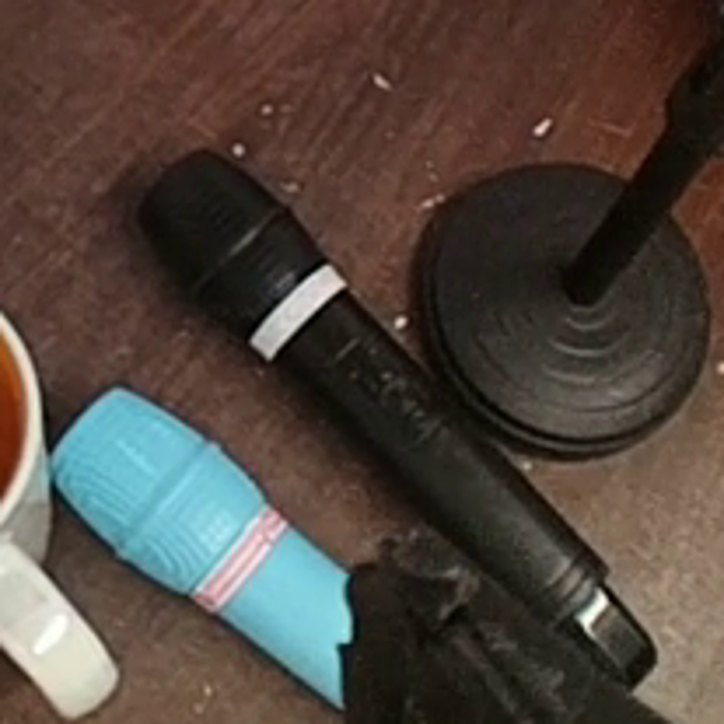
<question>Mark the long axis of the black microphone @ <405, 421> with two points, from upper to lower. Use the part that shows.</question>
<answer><161, 177> and <648, 670></answer>
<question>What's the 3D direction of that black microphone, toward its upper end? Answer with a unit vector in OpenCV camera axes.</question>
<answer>(-0.71, -0.70, 0.03)</answer>
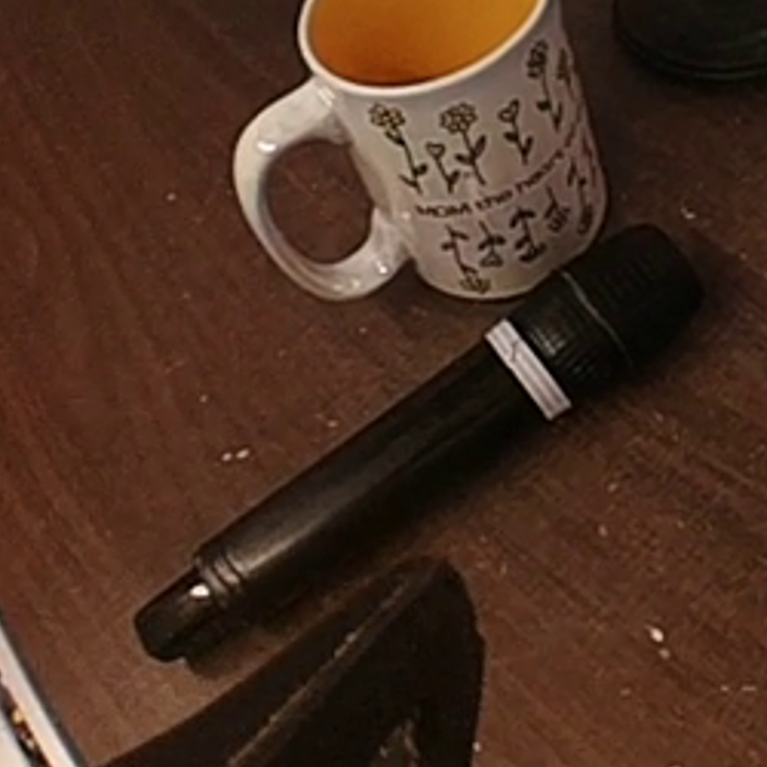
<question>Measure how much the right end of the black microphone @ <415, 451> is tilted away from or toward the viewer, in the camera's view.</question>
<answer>Toward by 8 degrees.</answer>
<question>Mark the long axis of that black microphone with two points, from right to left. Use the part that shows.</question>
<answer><684, 255> and <142, 645></answer>
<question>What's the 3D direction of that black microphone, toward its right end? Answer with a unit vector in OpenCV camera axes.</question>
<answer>(0.81, -0.57, -0.11)</answer>
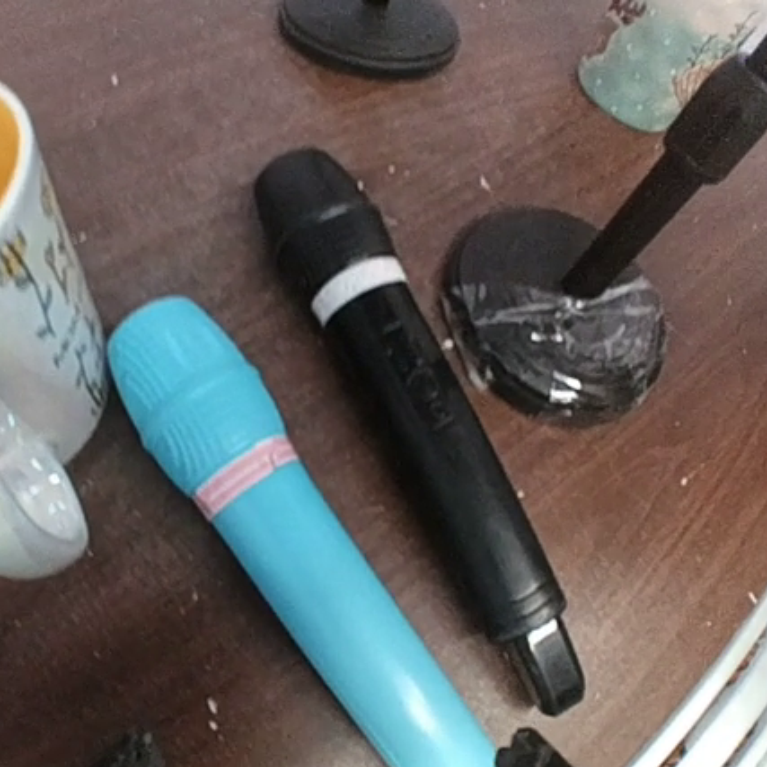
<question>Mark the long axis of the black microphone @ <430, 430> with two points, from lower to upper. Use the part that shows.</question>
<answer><565, 710> and <279, 158></answer>
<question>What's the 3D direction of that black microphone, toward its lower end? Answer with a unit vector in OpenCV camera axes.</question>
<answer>(0.45, 0.87, -0.21)</answer>
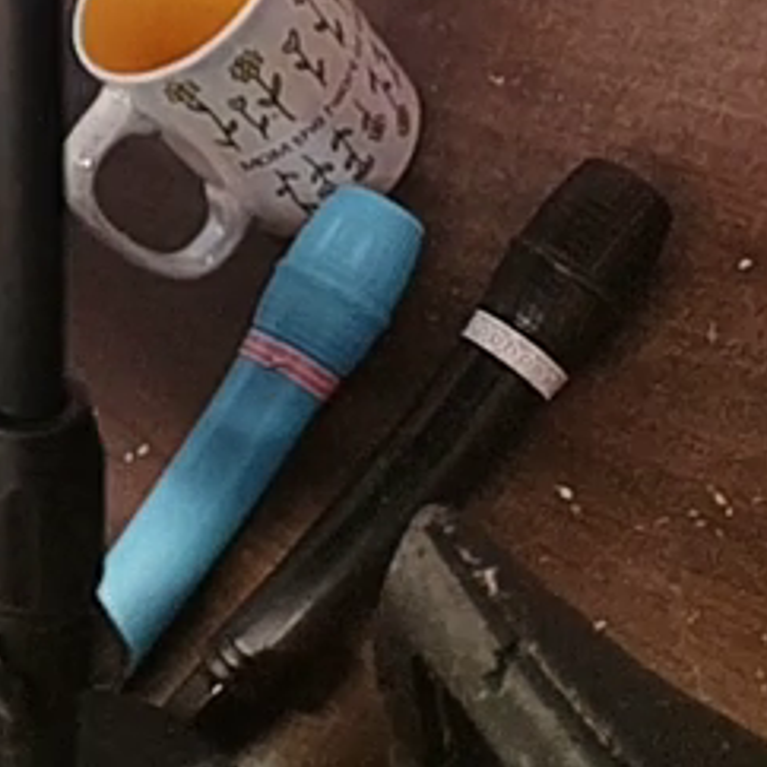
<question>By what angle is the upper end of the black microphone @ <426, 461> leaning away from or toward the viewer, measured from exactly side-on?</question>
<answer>Toward by 5 degrees.</answer>
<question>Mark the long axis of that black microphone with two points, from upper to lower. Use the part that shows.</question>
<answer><631, 171> and <188, 725></answer>
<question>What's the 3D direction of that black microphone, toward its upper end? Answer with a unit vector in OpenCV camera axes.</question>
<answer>(0.61, -0.79, -0.05)</answer>
